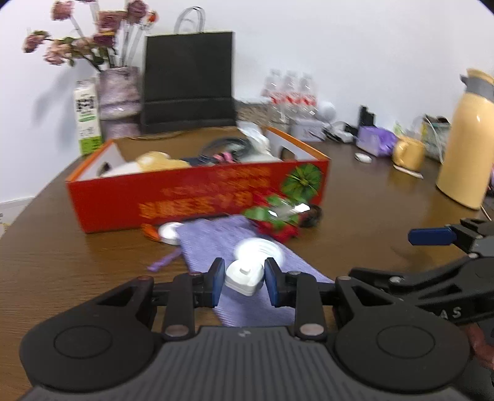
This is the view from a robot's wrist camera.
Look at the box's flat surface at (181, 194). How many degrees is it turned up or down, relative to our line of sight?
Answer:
down by 28 degrees
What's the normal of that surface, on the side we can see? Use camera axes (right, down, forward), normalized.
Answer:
x=0.27, y=0.49, z=-0.83
